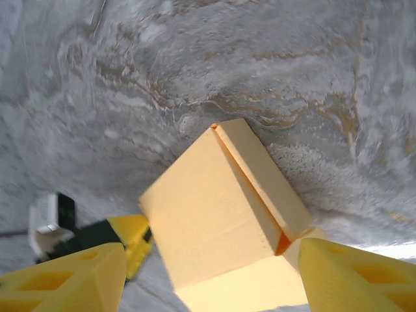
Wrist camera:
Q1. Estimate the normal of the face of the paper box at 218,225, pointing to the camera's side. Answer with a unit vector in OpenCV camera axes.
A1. (-0.72, 0.10, -0.69)

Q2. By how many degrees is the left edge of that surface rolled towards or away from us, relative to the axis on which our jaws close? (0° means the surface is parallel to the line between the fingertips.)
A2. 46° away from us

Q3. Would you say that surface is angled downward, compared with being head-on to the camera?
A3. yep

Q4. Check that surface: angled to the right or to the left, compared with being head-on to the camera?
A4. to the left

